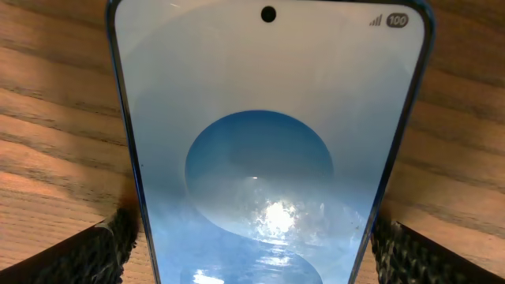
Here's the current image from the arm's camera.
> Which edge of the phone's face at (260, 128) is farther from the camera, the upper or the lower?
The lower edge
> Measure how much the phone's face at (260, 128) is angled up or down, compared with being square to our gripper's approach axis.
1 deg down
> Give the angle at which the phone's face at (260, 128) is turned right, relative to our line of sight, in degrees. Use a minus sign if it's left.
-1
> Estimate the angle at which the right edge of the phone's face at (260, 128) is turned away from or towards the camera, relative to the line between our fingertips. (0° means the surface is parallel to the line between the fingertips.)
2 deg towards the camera
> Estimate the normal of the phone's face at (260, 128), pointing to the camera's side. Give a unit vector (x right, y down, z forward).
x=-0.04, y=0.45, z=-0.89
